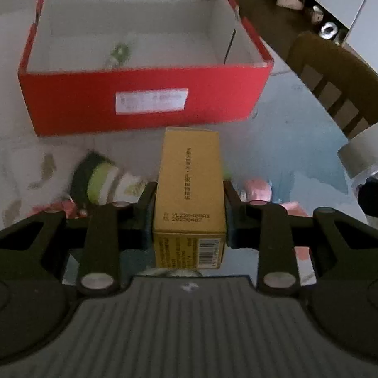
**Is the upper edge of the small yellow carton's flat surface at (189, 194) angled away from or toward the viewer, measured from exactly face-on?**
away

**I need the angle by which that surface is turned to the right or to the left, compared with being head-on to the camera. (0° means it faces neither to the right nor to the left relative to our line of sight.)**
2° right

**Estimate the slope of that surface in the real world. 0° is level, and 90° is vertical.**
15°

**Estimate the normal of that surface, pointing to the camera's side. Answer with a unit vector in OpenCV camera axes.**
x=0.02, y=-0.65, z=-0.76

